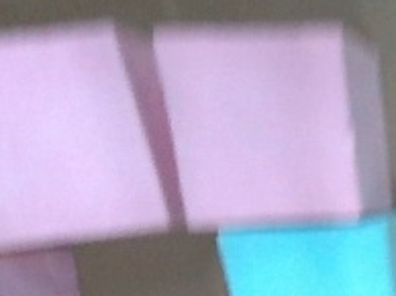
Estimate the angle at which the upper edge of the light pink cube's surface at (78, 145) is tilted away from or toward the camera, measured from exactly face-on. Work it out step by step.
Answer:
Normal (right, down, forward): x=-0.28, y=0.10, z=-0.95
Result: Toward by 7 degrees.
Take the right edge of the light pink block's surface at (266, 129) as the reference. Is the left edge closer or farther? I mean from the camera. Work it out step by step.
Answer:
Normal (right, down, forward): x=-0.35, y=0.03, z=-0.94
Result: Farther.
